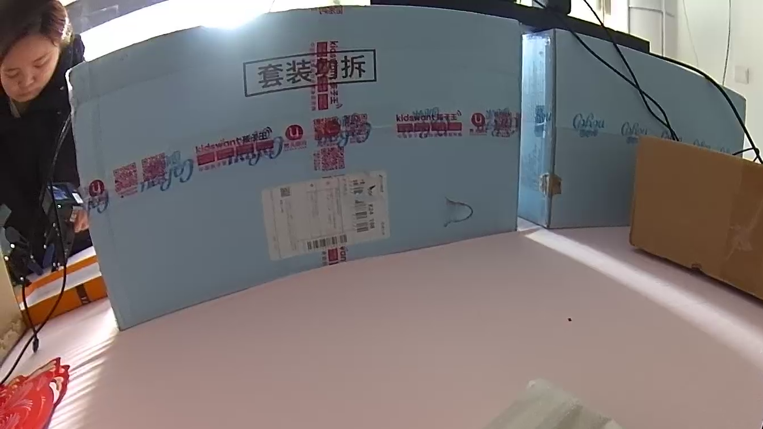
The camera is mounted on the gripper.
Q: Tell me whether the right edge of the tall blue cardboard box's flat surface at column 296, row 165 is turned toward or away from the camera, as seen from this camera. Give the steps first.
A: Normal (right, down, forward): [0.33, 0.15, -0.93]
Result: Away.
